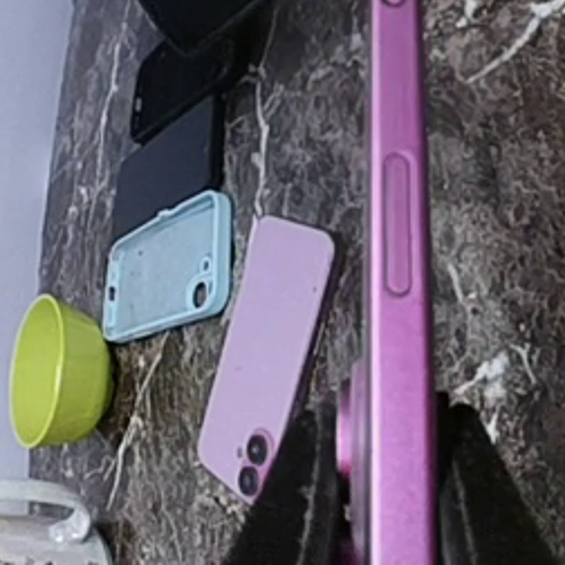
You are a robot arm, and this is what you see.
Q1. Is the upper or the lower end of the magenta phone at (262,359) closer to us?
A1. The upper end

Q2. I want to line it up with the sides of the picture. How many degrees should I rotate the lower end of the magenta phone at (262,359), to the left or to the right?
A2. Turn it 15° to the right

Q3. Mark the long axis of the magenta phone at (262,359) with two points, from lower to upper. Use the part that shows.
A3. (225,495) and (298,224)

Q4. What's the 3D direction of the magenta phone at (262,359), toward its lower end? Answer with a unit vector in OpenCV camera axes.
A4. [-0.26, 0.96, 0.07]

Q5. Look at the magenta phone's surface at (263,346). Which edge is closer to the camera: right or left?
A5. The right edge

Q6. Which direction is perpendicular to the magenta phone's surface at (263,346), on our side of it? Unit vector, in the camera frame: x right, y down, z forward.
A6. [-0.79, -0.17, -0.58]

